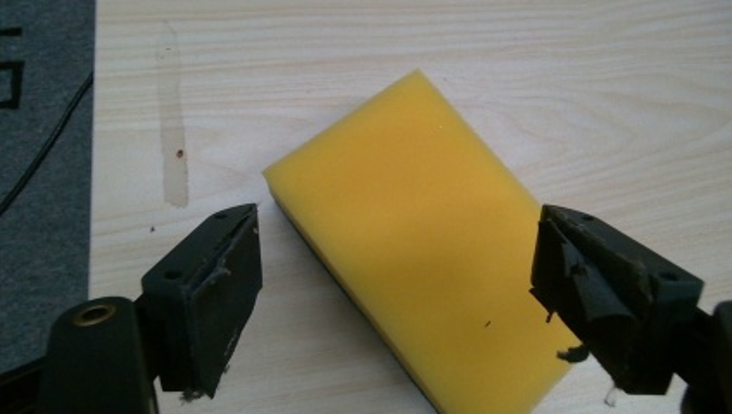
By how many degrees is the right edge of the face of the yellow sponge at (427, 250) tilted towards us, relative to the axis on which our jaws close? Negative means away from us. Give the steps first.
Normal (right, down, forward): [0.08, -0.27, -0.96]
Line between the fingertips: [1.00, 0.00, 0.00]
Result: -5
